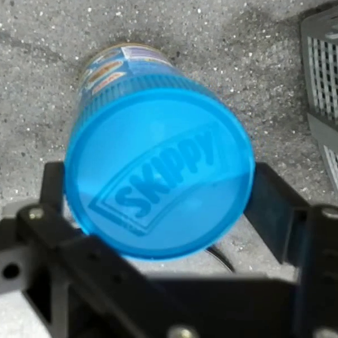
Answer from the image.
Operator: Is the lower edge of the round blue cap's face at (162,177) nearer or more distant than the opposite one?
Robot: more distant
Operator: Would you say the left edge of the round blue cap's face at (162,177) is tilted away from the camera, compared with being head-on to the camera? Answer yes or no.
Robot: no
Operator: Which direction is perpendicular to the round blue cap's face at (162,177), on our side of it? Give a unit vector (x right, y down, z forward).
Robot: [0.15, 0.35, -0.92]
